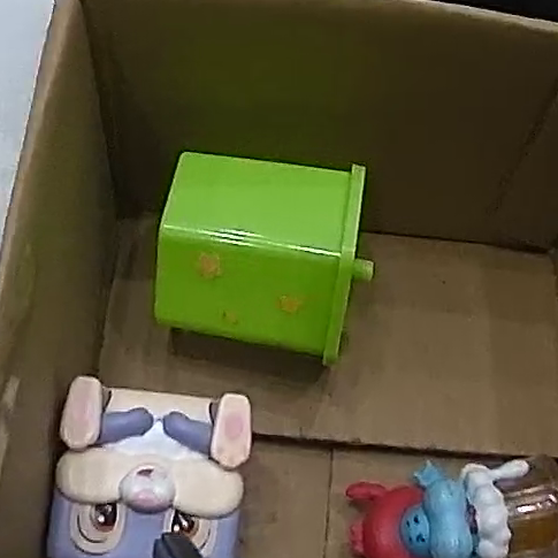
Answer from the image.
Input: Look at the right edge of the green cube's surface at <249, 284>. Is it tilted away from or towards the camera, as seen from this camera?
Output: Towards.
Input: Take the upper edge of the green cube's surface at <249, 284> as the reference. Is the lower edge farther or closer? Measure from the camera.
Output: Farther.
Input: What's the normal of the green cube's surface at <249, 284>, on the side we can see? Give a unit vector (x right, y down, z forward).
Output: (-0.16, 0.47, -0.87)
